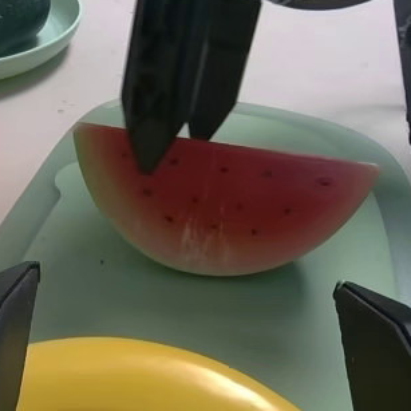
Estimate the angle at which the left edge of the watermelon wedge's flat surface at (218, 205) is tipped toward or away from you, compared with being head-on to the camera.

away from me by 1 degree

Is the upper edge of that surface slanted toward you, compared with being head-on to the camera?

yes

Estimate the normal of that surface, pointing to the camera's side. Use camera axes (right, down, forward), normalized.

x=-0.04, y=0.32, z=-0.95

